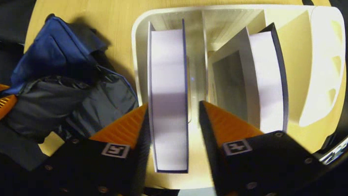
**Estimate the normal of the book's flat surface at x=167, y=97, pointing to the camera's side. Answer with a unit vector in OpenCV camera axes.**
(-0.12, 0.14, -0.98)

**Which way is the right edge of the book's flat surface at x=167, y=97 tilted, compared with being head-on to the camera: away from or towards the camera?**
towards

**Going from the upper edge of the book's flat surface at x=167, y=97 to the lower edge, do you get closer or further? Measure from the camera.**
further

